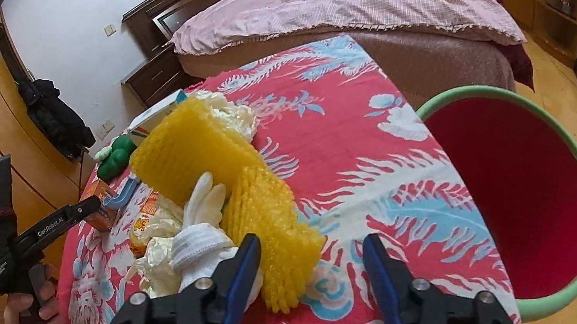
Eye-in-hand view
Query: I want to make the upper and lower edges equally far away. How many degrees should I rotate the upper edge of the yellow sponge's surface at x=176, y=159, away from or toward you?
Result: turn it 30 degrees away from me
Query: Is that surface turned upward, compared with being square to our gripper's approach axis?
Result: no
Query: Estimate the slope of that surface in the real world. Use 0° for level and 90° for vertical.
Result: 72 degrees
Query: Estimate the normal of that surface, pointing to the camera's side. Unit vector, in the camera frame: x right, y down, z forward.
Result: (0.03, 0.47, -0.88)
